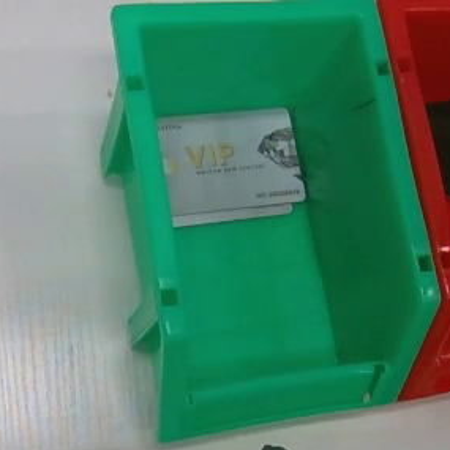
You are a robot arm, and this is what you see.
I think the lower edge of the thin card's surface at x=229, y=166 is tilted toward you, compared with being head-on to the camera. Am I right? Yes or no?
Yes.
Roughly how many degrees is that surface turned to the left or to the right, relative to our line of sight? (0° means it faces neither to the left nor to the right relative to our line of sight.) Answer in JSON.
{"direction": "right", "degrees": 18}
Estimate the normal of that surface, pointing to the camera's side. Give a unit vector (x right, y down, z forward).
(0.29, -0.31, -0.91)
